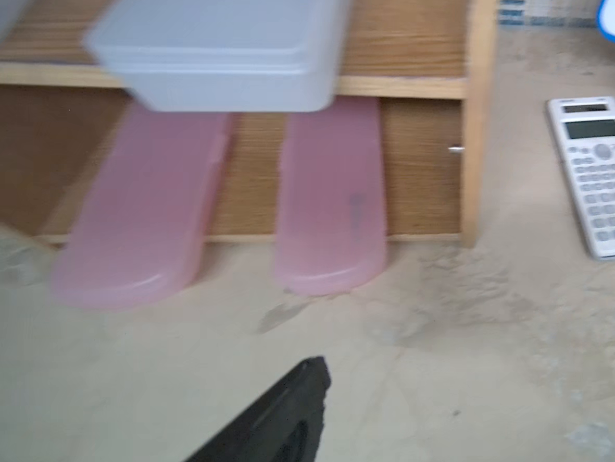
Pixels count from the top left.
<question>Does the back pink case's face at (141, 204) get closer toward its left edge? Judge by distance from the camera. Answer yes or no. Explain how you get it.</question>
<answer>Normal (right, down, forward): [-0.31, -0.45, -0.84]
Result: no</answer>
